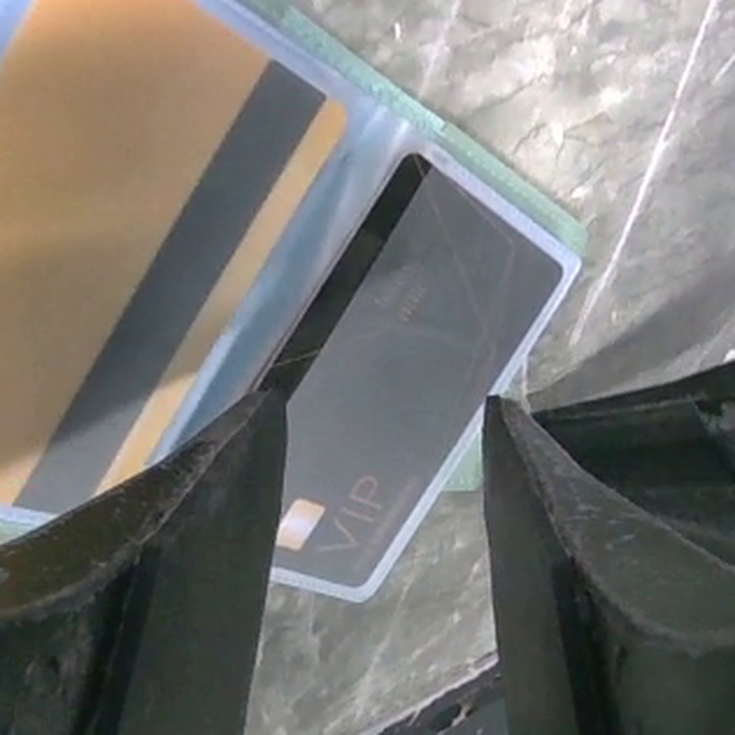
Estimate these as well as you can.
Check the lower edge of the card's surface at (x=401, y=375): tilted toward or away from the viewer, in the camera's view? Away
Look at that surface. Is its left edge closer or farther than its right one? Closer
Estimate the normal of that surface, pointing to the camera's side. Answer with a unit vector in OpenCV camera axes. (0.51, 0.43, -0.74)
